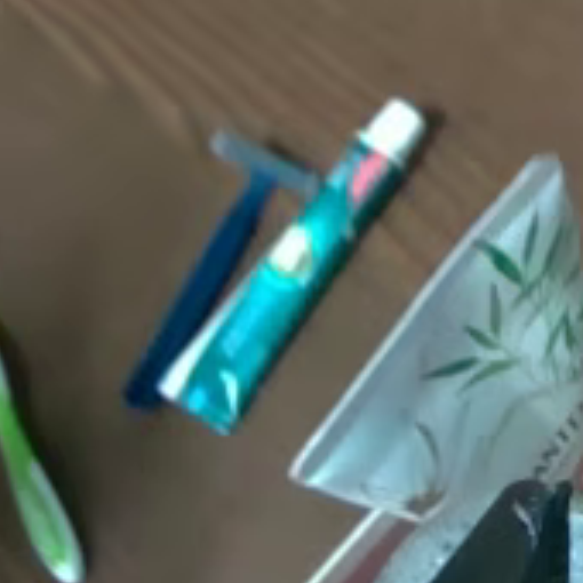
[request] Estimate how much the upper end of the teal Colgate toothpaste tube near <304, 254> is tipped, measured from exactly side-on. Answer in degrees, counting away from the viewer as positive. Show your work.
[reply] Ends: upper <413, 108>; lower <187, 411>
Axis, lower to upper (right, down, forward): (0.57, -0.82, 0.05)
Result: 5
